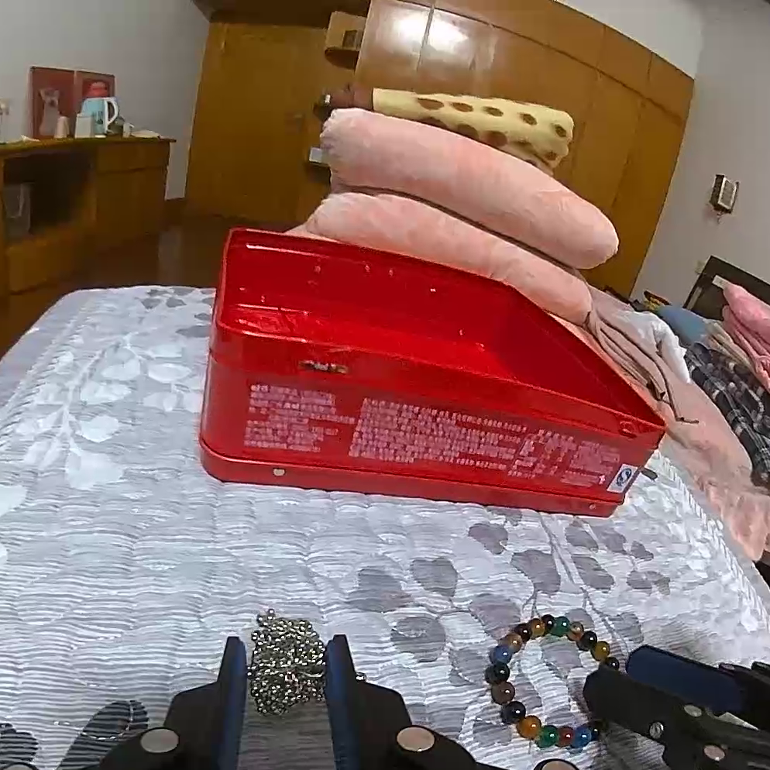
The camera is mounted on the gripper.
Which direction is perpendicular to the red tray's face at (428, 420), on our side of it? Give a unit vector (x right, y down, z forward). x=0.24, y=0.47, z=-0.85
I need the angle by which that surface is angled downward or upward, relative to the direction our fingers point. 30° downward
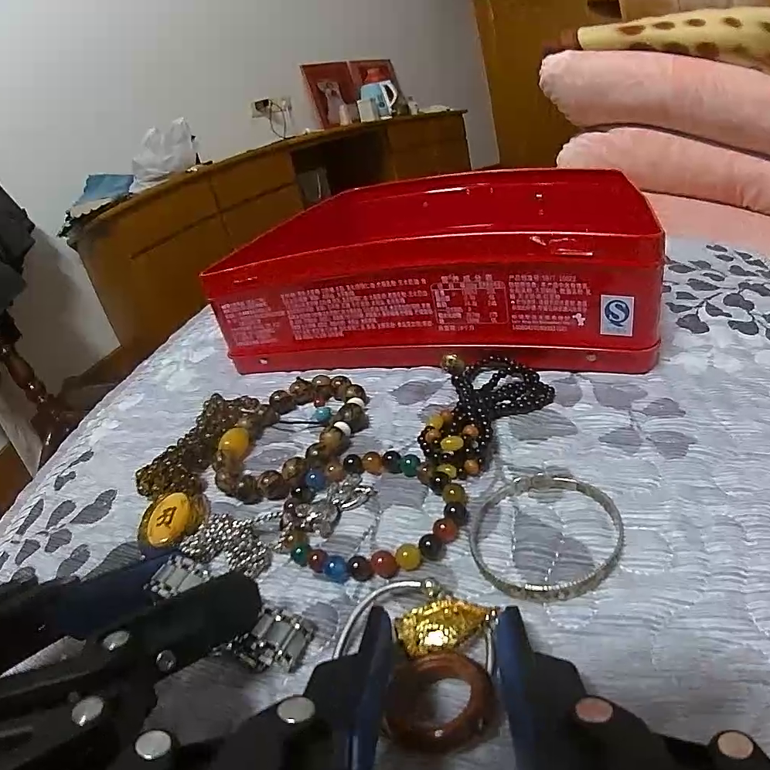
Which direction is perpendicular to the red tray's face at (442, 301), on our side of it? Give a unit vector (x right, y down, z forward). x=-0.33, y=0.54, z=-0.77
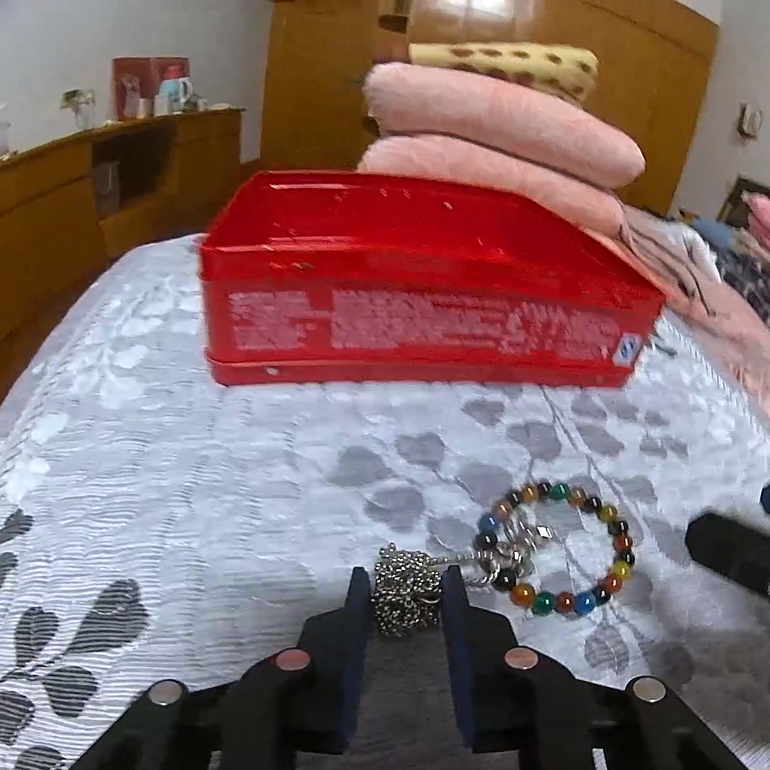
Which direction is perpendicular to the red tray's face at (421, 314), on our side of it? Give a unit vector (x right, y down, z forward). x=0.15, y=0.60, z=-0.79
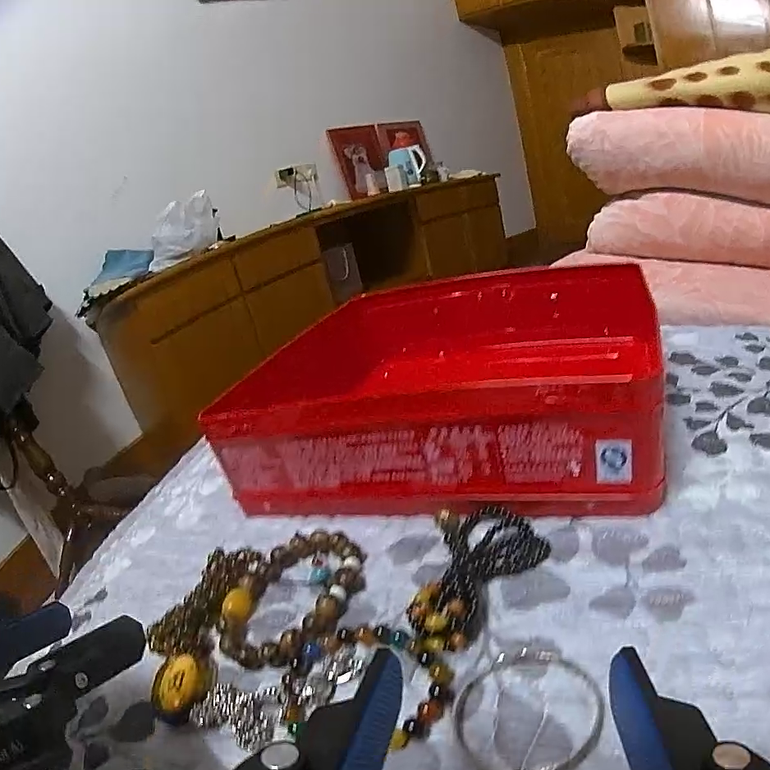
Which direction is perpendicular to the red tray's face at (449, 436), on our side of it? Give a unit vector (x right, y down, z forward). x=-0.38, y=0.43, z=-0.82
